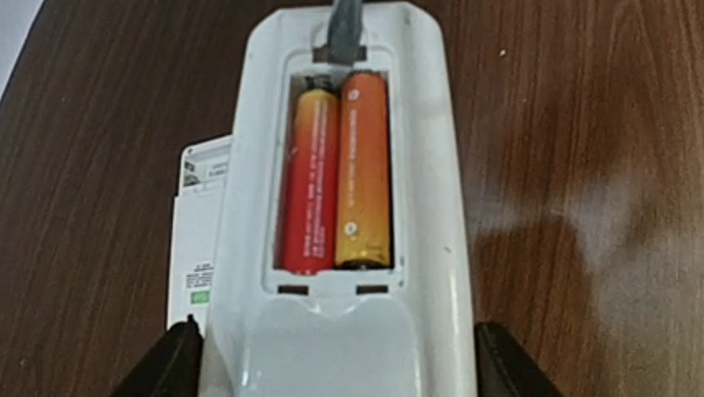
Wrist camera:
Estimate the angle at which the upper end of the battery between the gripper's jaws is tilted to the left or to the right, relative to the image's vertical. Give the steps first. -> Ends: upper <366, 73>; lower <362, 268>
Result: 1 deg right
